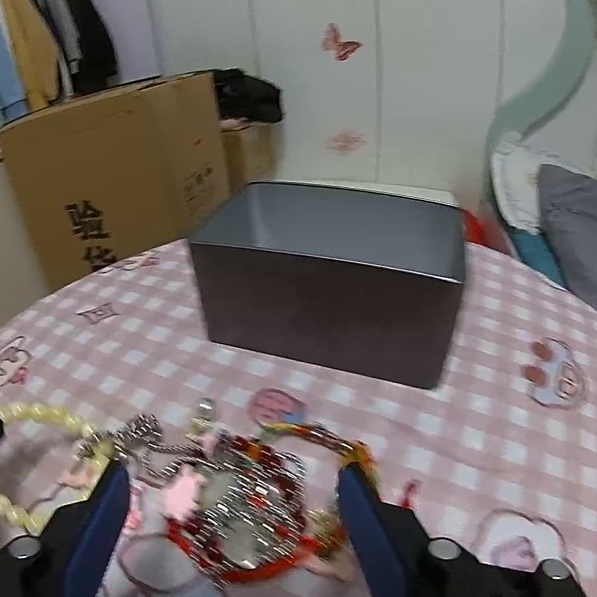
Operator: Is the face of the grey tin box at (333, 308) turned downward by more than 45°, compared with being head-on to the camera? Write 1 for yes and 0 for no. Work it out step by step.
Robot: Normal (right, down, forward): (-0.30, 0.56, -0.77)
Result: 0
